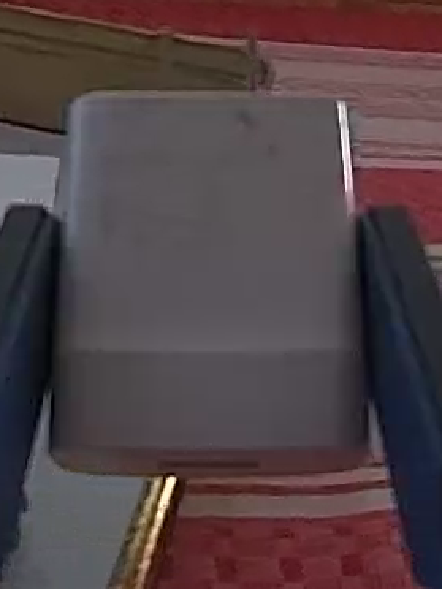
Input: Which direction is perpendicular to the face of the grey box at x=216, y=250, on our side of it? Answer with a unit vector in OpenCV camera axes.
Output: [0.02, -0.34, -0.94]
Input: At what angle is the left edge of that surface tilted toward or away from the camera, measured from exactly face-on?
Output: toward by 1°
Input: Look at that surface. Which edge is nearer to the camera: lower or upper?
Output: lower
